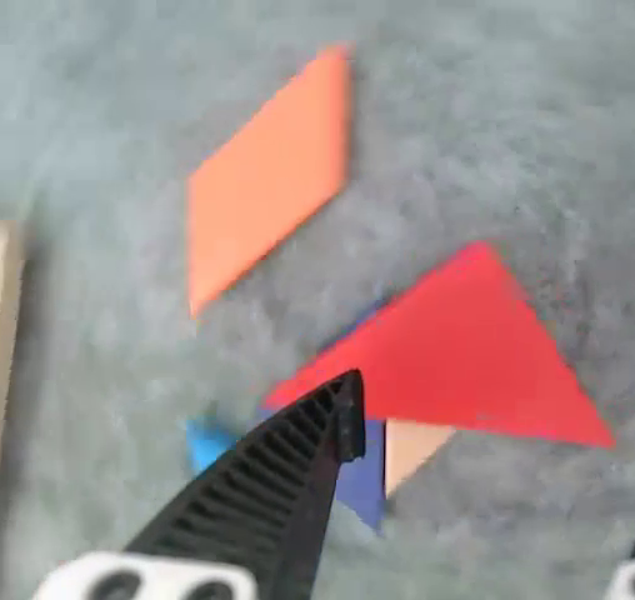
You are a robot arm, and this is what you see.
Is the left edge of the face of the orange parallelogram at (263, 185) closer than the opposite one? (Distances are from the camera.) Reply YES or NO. NO
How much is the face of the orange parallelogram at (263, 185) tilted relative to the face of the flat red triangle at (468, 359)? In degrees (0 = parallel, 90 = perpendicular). 4°
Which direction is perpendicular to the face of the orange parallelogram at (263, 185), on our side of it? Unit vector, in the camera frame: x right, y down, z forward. x=-0.08, y=0.15, z=-0.99
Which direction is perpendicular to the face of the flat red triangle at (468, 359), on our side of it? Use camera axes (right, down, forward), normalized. x=-0.03, y=0.11, z=-0.99
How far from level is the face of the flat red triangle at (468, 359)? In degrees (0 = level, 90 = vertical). 4°
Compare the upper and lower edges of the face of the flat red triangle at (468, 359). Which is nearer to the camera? The upper edge
